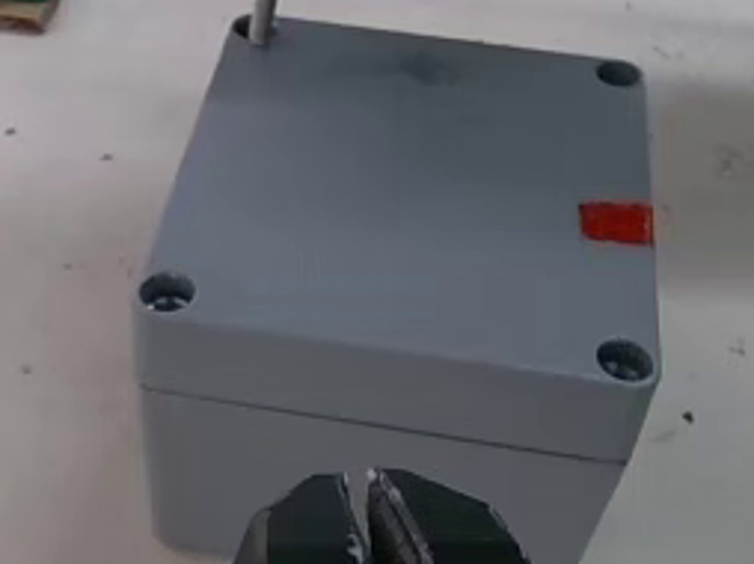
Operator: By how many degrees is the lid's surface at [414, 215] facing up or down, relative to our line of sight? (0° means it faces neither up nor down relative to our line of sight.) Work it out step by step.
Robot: Normal (right, down, forward): (0.13, -0.72, -0.69)
Result: Up by 49°
